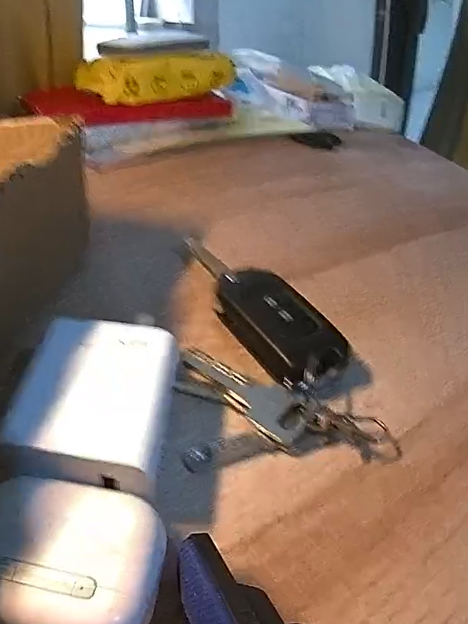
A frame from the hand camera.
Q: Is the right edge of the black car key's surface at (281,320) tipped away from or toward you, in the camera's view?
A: away
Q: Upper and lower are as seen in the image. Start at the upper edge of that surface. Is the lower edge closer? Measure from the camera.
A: yes
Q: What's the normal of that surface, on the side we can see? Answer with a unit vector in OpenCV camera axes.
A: [0.11, -0.80, -0.59]
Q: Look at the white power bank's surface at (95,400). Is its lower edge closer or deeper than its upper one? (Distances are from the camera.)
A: closer
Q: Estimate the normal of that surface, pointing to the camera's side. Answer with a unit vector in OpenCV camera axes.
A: [0.16, -0.79, -0.59]
